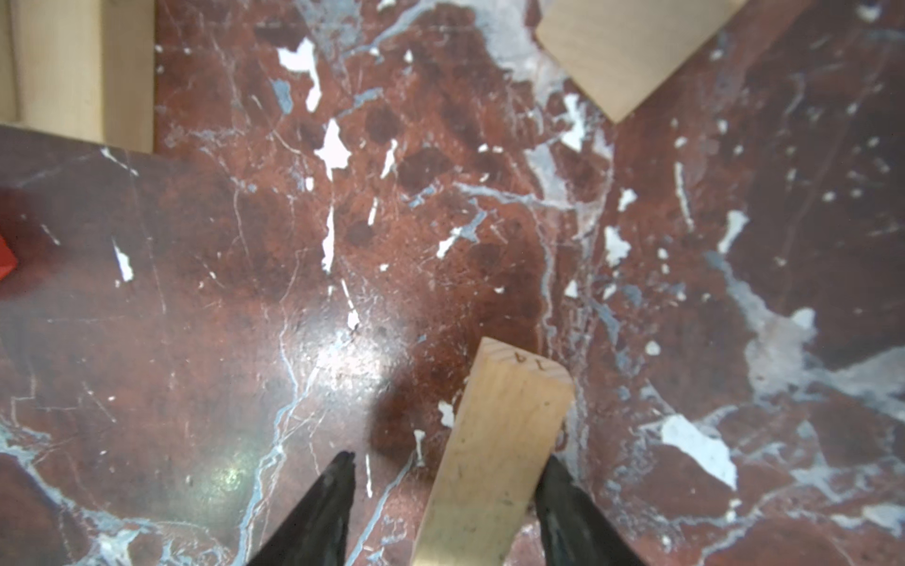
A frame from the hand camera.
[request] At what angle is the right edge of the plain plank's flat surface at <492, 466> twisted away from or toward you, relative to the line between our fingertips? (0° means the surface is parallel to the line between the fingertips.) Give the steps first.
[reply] Normal (right, down, forward): (-0.06, 0.17, -0.98)
Line between the fingertips: (1.00, 0.00, 0.05)
Result: 6 degrees toward me.
